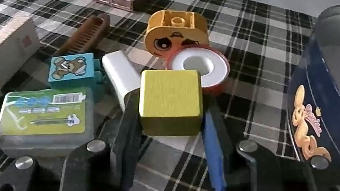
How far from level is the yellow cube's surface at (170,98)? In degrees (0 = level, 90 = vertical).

17 degrees.

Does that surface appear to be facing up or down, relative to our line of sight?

Up.

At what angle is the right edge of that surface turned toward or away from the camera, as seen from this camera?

Away by 3 degrees.

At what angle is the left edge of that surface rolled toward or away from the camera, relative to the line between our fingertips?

Toward by 2 degrees.

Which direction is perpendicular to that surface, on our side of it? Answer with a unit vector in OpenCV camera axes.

[0.04, -0.40, -0.91]

